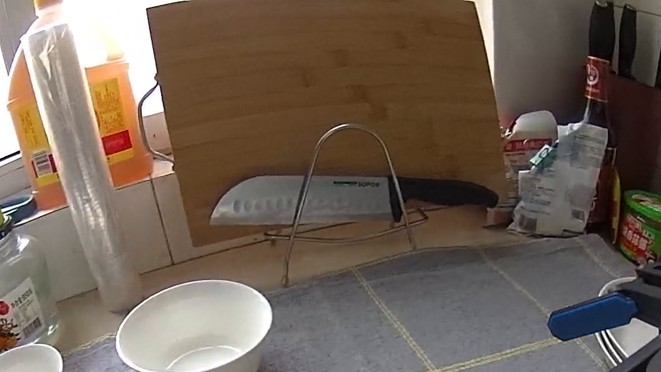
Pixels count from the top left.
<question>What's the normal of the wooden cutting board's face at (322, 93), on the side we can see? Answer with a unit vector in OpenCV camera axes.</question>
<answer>[0.32, -0.04, -0.95]</answer>
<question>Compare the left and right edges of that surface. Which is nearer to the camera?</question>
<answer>Left</answer>
